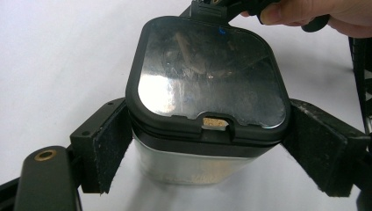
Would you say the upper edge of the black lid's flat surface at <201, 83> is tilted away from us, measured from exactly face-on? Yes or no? Yes
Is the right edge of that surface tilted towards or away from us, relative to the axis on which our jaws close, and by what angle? Away by 8 degrees
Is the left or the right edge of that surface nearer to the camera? Left
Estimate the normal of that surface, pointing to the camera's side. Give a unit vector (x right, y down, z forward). (0.15, -0.49, -0.86)
